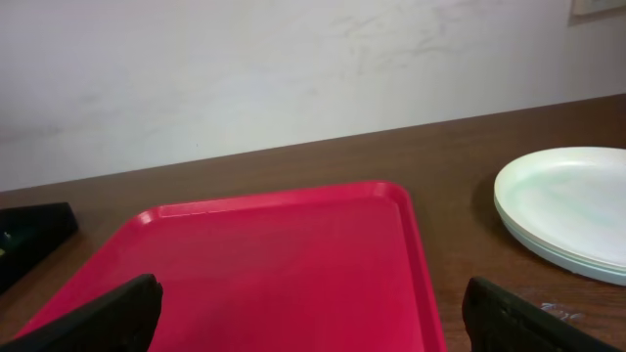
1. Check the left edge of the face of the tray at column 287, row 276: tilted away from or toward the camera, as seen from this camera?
Away
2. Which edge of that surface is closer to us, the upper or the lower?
Lower
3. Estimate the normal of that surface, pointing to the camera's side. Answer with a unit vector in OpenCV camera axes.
(-0.20, -0.86, -0.47)
